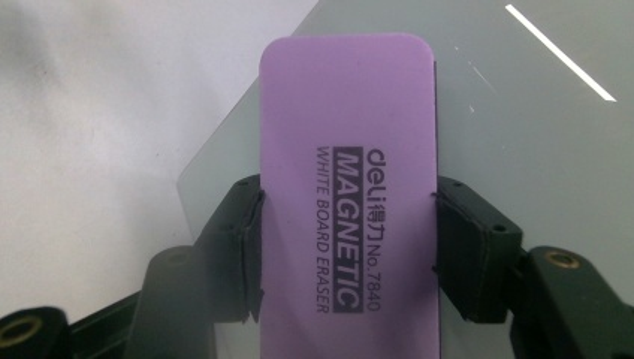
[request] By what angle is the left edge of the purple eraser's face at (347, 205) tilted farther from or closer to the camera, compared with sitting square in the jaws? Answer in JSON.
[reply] {"direction": "farther", "degrees": 4}
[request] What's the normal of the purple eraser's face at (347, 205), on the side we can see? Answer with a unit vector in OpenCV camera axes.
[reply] [-0.05, -0.06, -1.00]
